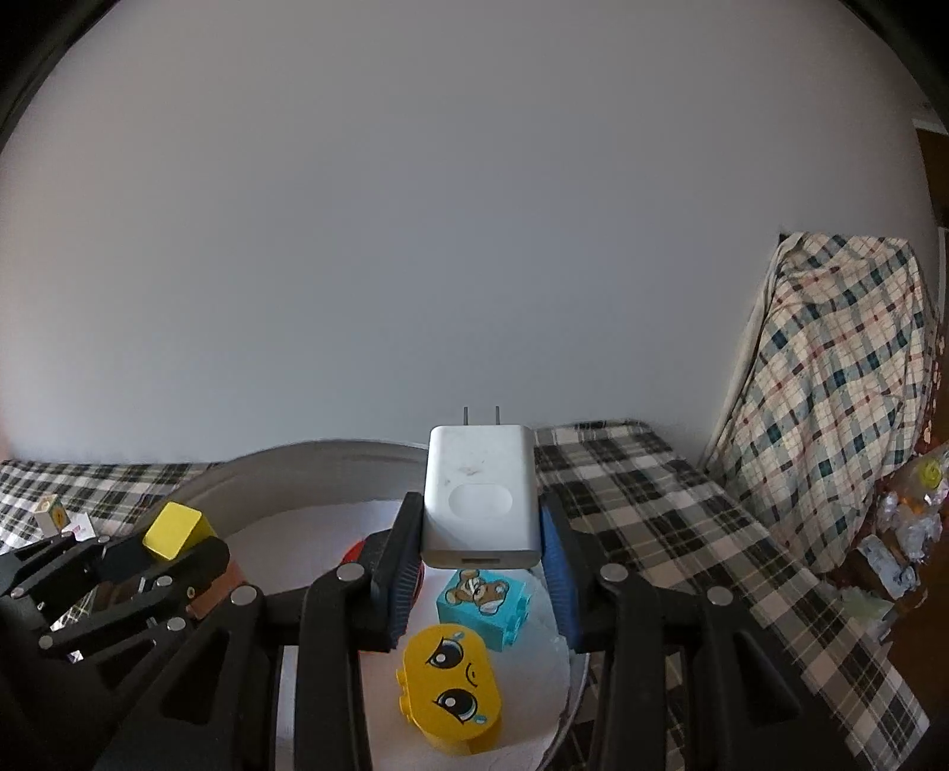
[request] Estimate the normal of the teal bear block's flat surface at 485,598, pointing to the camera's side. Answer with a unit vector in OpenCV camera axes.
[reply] (0.00, -0.93, -0.38)
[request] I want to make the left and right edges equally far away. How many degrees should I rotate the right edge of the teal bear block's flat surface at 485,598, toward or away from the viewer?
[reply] turn it toward the viewer by 1 degree
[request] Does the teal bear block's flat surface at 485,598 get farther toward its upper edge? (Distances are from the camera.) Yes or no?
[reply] yes
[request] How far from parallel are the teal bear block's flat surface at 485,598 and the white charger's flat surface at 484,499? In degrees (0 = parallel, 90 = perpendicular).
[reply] 29 degrees
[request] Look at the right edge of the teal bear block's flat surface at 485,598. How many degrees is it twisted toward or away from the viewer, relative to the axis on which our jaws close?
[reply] 0 degrees
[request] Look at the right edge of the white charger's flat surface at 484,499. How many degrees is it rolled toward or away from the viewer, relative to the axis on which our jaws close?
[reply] 0 degrees
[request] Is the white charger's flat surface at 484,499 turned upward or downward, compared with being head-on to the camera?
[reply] up
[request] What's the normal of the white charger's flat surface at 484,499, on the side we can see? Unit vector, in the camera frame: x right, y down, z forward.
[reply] (-0.01, -0.63, -0.77)
